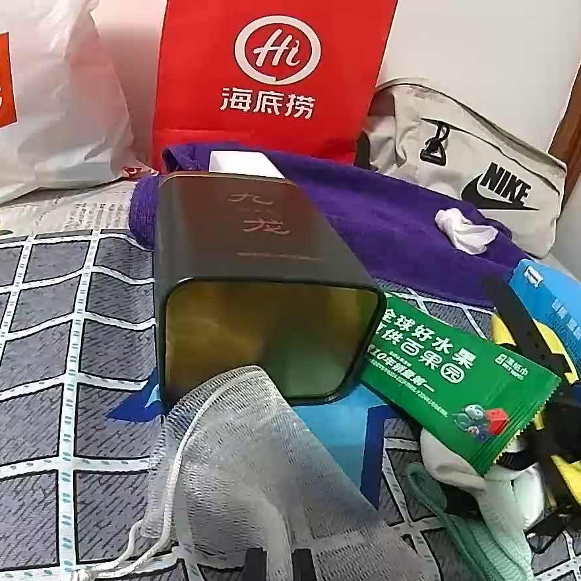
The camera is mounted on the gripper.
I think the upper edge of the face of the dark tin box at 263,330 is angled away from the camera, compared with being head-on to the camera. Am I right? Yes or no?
no
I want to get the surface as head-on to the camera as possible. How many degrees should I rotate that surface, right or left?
turn it 16° left
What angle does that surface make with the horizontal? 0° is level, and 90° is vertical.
90°
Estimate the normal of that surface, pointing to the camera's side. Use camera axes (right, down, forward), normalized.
x=0.25, y=0.55, z=-0.79
